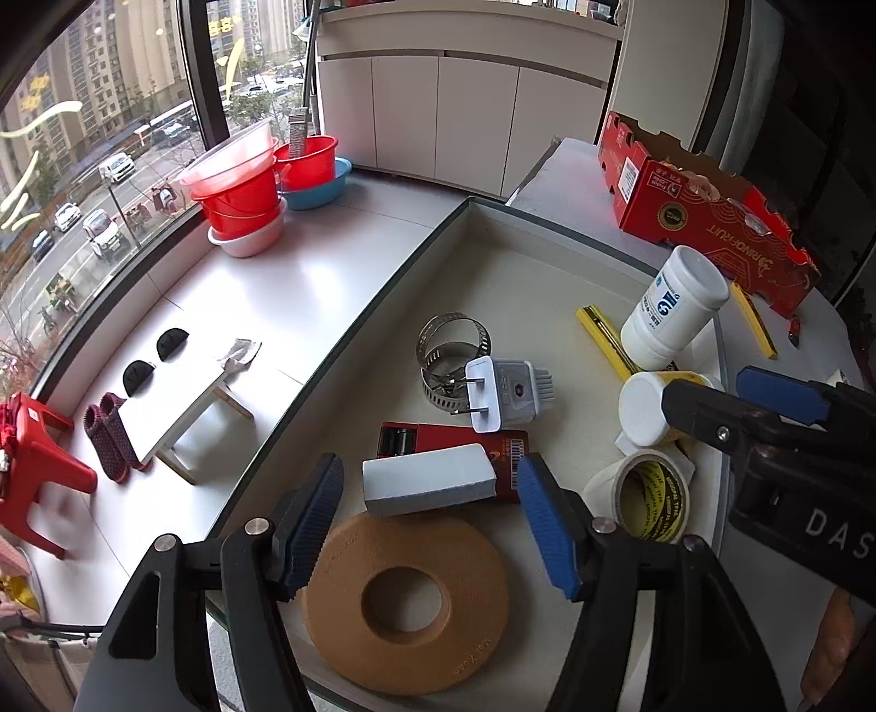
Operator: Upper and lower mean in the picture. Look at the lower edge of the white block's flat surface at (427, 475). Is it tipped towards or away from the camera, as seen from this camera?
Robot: Towards
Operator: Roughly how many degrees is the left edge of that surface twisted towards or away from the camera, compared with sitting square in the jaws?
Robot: 0 degrees
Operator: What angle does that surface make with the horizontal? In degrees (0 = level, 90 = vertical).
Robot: 8 degrees
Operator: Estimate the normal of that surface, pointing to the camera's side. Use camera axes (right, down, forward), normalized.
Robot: [0.04, -0.68, -0.73]
